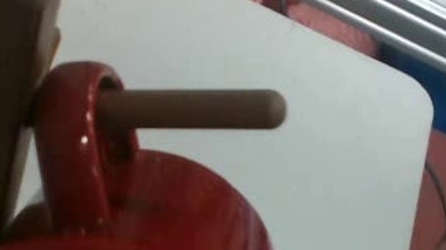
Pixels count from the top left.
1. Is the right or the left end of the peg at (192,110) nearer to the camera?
Right
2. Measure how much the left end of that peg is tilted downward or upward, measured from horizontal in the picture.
0 degrees
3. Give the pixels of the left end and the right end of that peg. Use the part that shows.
(96,110) and (287,109)
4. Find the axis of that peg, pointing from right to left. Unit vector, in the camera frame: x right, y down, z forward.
[-0.95, 0.00, 0.31]
